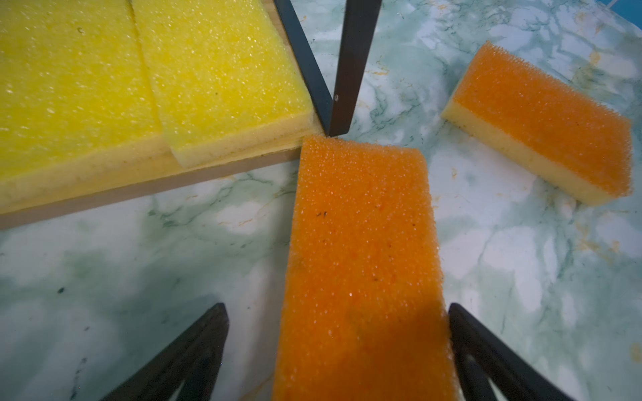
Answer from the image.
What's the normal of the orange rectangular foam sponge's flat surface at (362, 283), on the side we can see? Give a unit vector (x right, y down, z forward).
[0.09, -0.38, -0.92]

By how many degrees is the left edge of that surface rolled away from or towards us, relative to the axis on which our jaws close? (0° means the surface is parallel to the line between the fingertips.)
8 degrees towards

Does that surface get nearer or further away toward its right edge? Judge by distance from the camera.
further away

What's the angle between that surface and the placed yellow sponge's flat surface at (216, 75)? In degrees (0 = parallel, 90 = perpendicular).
1 degree

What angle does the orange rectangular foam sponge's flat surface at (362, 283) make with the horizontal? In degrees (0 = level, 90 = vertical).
1 degree

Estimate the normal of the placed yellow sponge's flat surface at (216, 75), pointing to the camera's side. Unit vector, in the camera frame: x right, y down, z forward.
[0.09, -0.36, -0.93]

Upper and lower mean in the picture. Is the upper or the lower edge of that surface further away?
upper

